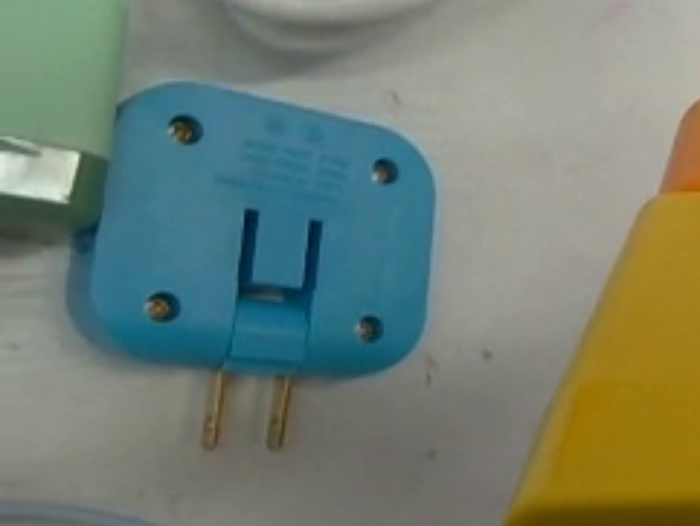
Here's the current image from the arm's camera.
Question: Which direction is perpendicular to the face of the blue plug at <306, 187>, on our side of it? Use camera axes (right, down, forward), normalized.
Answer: (0.39, -0.11, -0.91)

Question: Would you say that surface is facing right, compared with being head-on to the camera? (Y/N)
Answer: Y

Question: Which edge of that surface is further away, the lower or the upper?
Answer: upper

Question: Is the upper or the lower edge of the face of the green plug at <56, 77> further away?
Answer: upper

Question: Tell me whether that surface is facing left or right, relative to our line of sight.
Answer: right

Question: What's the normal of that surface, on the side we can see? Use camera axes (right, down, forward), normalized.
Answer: (0.43, -0.16, -0.89)

